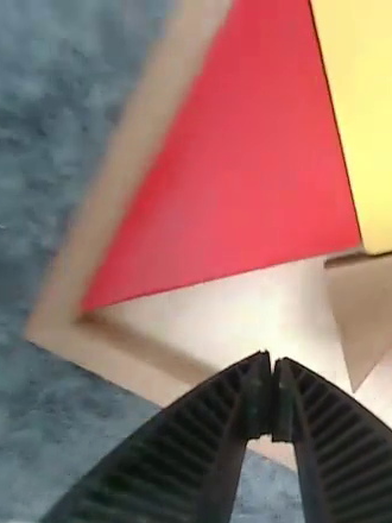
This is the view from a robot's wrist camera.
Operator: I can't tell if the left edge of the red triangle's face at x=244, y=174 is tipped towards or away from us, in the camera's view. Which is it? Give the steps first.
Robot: Normal (right, down, forward): x=-0.23, y=0.29, z=-0.93
Result: Away from us.
